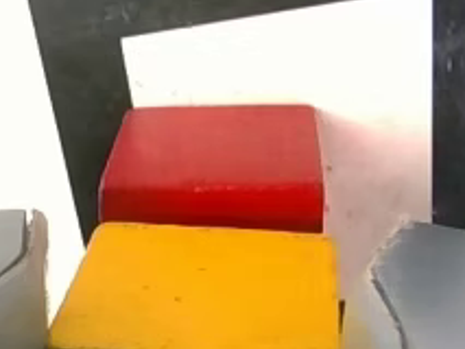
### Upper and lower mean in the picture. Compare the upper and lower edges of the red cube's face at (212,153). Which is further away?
upper

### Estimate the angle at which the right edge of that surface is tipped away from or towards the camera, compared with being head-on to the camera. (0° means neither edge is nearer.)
2 degrees towards

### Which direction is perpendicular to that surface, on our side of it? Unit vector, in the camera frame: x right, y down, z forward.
x=0.00, y=-0.90, z=-0.44

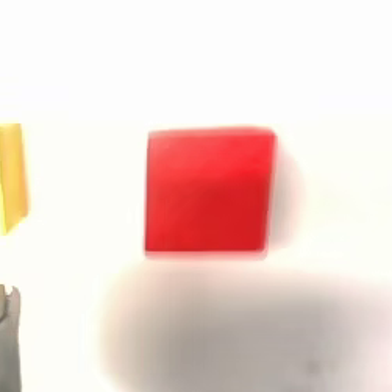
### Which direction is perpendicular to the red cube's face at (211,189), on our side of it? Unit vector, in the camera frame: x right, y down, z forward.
x=0.11, y=0.13, z=-0.98

